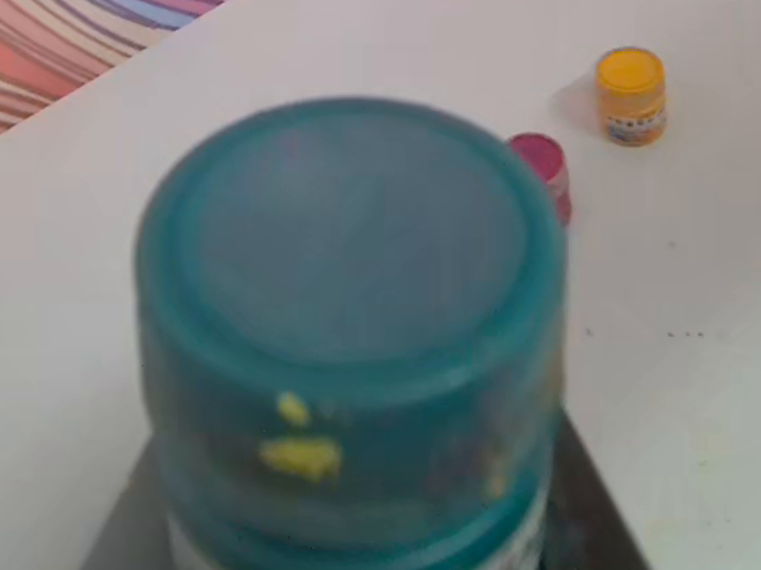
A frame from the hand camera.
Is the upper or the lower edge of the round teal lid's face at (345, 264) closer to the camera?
Lower.

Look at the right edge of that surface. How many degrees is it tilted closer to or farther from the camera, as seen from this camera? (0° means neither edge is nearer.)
Closer by 3 degrees.

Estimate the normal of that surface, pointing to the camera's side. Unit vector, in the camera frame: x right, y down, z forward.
[-0.01, -0.72, -0.69]

